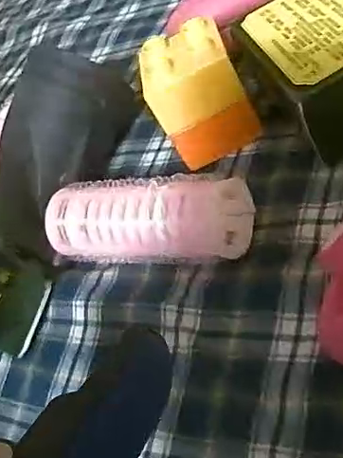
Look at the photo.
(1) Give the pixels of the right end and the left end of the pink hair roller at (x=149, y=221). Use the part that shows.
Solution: (x=254, y=214) and (x=45, y=228)
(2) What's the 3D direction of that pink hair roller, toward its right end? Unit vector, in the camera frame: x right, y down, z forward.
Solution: [0.83, -0.06, -0.56]
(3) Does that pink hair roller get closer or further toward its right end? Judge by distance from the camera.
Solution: Closer.
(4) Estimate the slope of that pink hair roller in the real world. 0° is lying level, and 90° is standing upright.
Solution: 0 degrees.
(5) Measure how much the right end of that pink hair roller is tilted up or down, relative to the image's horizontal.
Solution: Up by 4 degrees.
